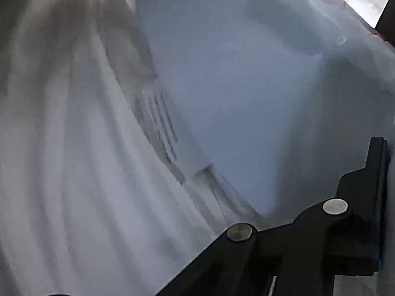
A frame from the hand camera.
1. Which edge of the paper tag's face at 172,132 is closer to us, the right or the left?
right
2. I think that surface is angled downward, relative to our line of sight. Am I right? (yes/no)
no
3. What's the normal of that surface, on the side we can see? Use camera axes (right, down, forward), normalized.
(-0.28, -0.29, -0.91)
